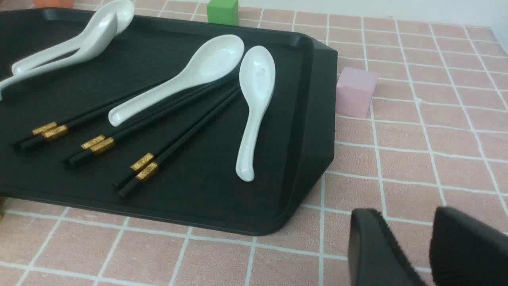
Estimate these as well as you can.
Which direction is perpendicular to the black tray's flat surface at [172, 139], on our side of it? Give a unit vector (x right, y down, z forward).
[0.00, -0.71, -0.70]

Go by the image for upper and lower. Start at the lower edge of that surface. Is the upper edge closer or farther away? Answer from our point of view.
Farther away.

